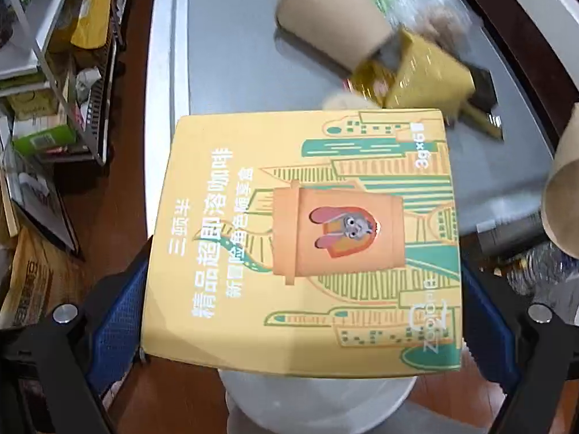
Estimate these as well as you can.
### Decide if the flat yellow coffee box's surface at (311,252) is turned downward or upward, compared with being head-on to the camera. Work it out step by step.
Normal (right, down, forward): [-0.14, -0.29, -0.95]
Result: Up.

